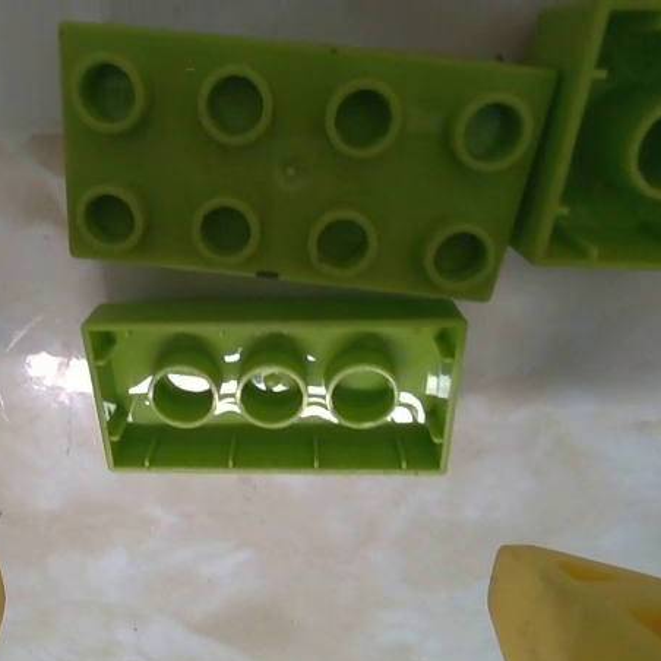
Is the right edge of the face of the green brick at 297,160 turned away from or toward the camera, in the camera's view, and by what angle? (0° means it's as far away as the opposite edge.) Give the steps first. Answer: Normal (right, down, forward): [0.06, 0.38, -0.92]
Result: Away by 1 deg.
